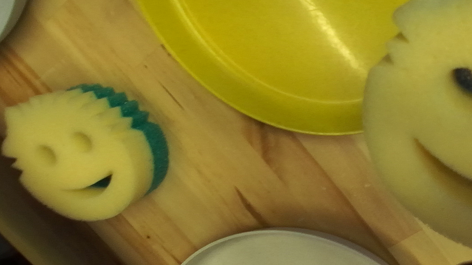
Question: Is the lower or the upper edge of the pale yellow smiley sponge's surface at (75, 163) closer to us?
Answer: The upper edge

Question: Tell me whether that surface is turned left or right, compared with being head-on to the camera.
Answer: Left

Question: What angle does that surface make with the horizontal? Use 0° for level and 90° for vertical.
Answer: 2 degrees

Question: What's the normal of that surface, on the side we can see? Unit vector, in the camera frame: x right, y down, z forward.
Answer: [-0.44, 0.31, -0.84]

